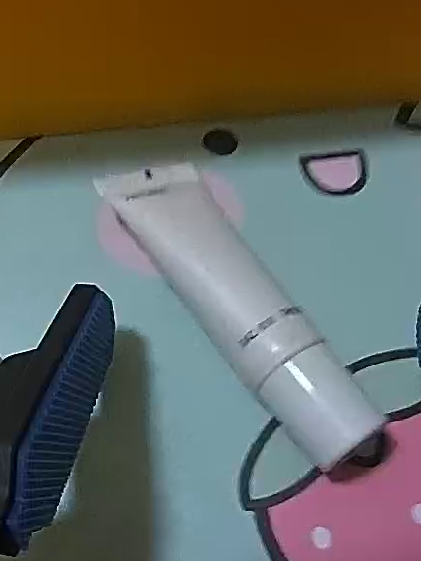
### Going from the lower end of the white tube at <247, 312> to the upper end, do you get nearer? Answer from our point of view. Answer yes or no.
no

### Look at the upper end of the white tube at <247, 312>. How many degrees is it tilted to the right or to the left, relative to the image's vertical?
38 deg left

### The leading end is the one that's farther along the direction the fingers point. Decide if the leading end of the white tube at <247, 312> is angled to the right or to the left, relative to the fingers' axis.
left

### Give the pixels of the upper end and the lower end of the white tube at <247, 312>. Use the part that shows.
<131, 155> and <368, 463>

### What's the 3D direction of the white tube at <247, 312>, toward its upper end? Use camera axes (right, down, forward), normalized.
(-0.53, -0.72, 0.44)

